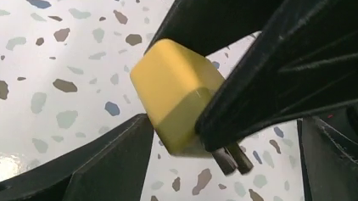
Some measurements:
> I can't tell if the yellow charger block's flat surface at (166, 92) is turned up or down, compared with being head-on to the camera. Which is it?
Up.
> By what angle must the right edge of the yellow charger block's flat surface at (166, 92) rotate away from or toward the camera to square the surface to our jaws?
Turn it 28 degrees away from the camera.
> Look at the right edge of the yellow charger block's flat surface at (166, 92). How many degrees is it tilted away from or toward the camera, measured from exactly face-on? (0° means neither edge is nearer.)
41 degrees toward.
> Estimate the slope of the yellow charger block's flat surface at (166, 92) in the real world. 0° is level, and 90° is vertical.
62 degrees.
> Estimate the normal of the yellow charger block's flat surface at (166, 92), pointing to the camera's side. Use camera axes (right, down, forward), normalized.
(-0.61, -0.21, -0.77)
